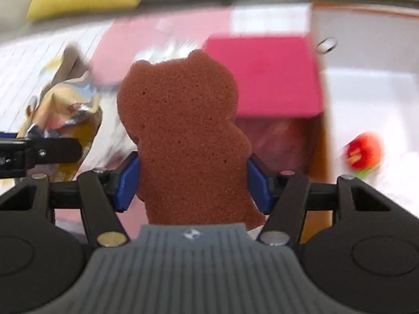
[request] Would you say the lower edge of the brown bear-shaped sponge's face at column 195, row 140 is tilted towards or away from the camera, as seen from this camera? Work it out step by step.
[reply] Normal (right, down, forward): (-0.03, -0.18, -0.98)
Result: towards
